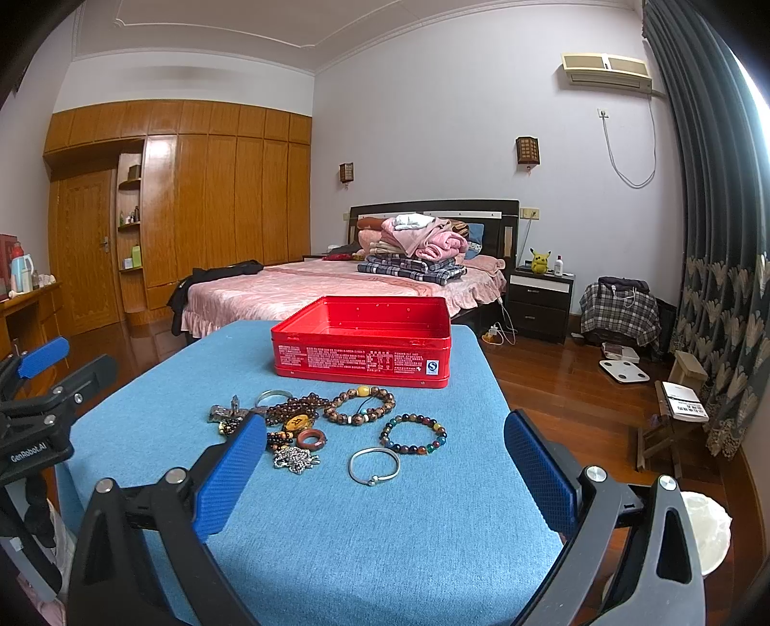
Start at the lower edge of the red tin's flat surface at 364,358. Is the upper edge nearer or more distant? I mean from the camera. nearer
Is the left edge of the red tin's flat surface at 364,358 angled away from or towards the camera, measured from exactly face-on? away
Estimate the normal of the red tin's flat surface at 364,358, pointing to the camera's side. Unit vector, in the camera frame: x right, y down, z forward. x=-0.16, y=0.23, z=-0.96
